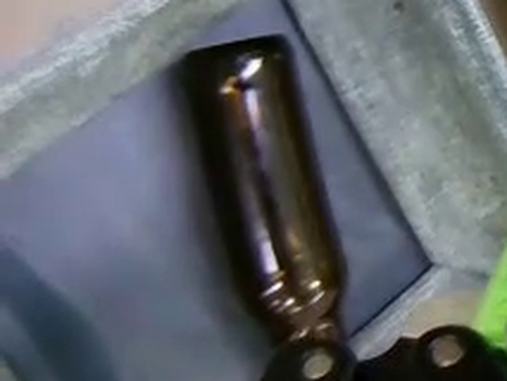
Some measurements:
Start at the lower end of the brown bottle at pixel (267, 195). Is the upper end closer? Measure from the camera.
yep
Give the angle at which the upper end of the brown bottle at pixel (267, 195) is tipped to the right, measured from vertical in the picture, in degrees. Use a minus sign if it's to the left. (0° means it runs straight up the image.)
-16
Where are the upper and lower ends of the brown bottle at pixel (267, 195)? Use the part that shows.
(229, 43) and (316, 345)
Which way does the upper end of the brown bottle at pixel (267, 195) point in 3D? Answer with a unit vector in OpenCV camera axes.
x=-0.26, y=-0.94, z=-0.23
